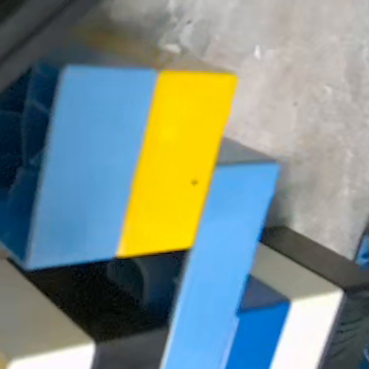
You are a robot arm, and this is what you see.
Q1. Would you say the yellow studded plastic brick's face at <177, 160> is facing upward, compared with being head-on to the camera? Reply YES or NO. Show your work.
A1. Normal (right, down, forward): x=0.67, y=0.37, z=-0.64
Result: NO

